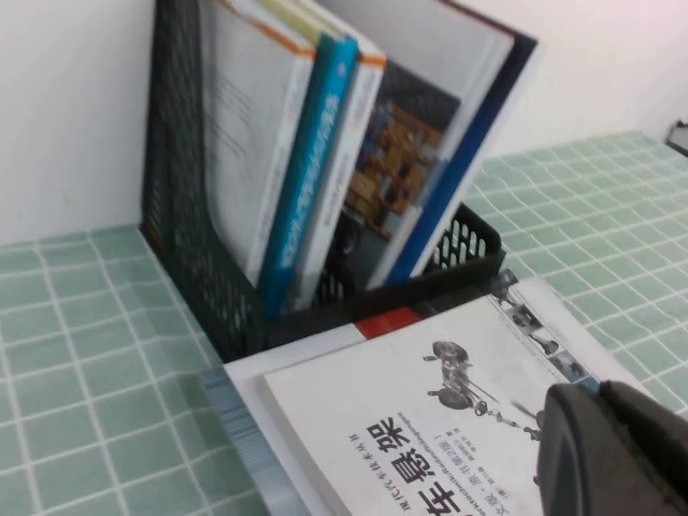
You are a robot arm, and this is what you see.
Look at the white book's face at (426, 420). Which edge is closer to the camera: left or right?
Left.
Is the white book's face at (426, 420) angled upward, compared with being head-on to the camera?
Yes.
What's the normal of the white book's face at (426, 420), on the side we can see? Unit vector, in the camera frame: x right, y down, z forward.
(0.17, -0.78, -0.60)
